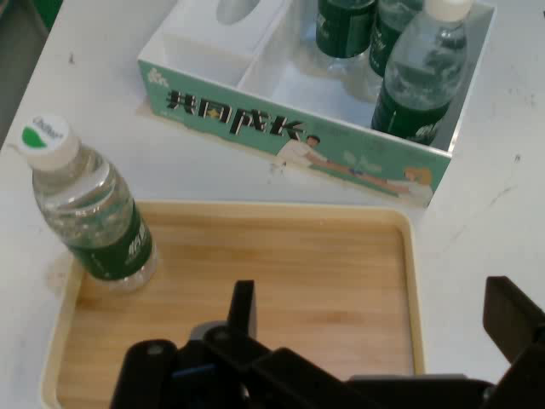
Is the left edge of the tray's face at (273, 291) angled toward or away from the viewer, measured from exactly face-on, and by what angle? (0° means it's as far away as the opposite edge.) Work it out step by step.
Normal (right, down, forward): x=-0.03, y=-0.49, z=-0.87
Result: away from the viewer by 2°
